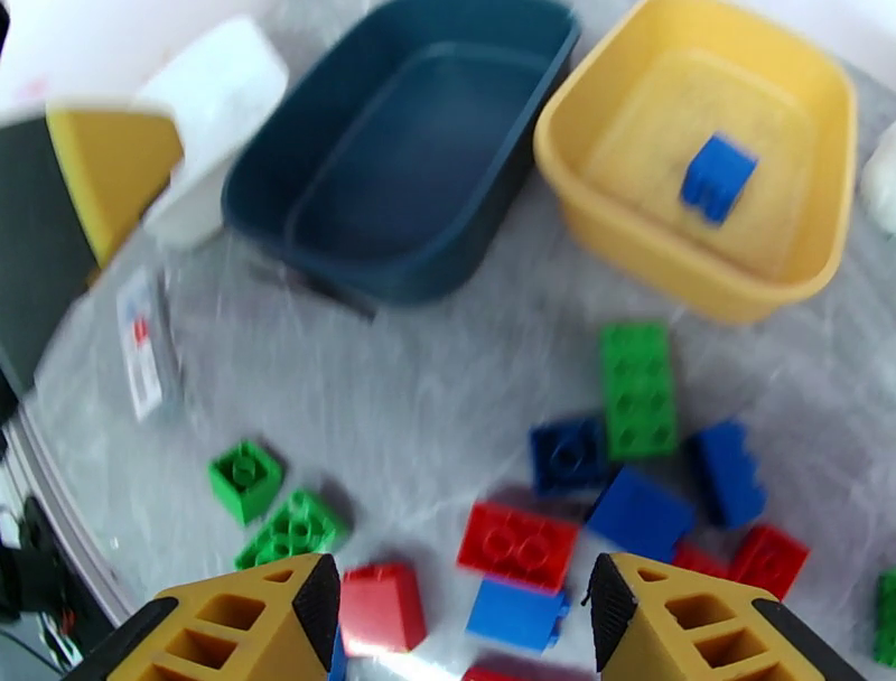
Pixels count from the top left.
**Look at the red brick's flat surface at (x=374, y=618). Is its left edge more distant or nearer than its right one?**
More distant.

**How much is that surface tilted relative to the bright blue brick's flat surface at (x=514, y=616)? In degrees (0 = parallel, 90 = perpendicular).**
2 degrees.

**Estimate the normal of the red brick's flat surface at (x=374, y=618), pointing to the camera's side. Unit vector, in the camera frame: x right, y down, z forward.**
x=-0.21, y=-0.33, z=-0.92

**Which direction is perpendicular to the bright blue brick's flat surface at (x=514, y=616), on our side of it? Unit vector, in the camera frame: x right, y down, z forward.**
x=-0.23, y=-0.30, z=-0.92

